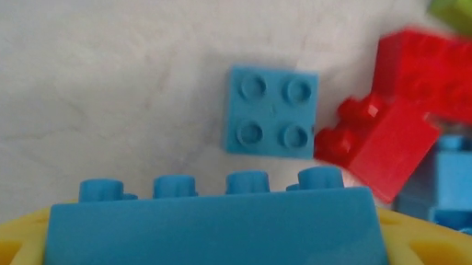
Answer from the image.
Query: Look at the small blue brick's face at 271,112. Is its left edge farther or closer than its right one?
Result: closer
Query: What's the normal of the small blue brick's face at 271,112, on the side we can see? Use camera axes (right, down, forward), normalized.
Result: [0.14, 0.03, -0.99]
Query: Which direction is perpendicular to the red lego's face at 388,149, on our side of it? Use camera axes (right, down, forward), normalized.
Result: [0.12, 0.03, -0.99]
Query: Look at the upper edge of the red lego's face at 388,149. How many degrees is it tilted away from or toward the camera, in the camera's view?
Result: 4 deg toward
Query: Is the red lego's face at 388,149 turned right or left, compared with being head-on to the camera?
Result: right
